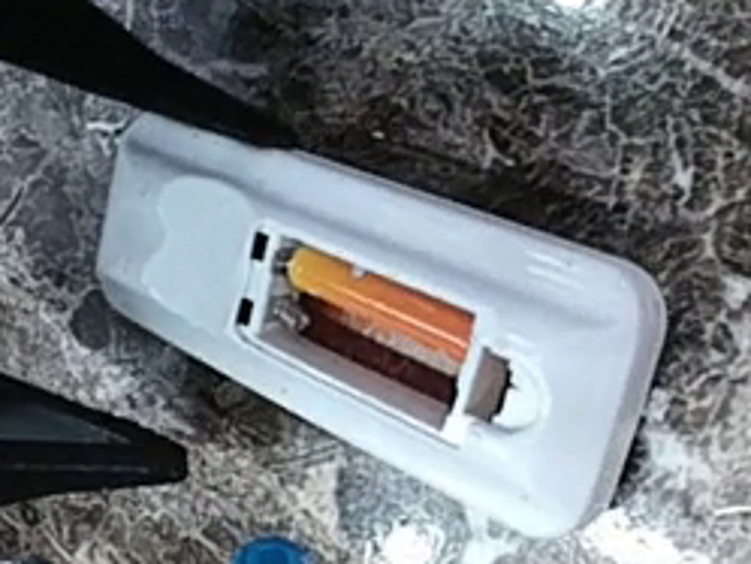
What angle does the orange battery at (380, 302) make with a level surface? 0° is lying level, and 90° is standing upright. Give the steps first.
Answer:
Ends: left (288, 262); right (473, 341)
Axis, right to left (right, down, forward): x=-0.78, y=-0.33, z=0.53
Up: x=-0.59, y=0.04, z=-0.81
Result: 1°
